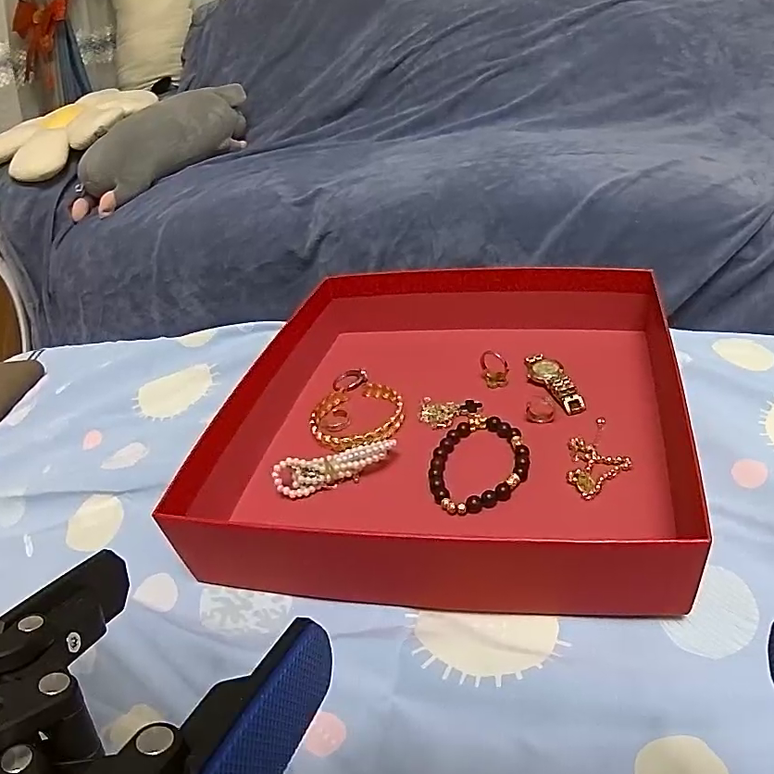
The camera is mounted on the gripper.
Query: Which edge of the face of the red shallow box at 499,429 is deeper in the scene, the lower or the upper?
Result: The upper edge
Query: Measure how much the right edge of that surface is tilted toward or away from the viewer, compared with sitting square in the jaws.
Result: Toward the viewer by 2 degrees
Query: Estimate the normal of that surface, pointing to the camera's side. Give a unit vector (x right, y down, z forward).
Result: [-0.19, -0.81, -0.56]
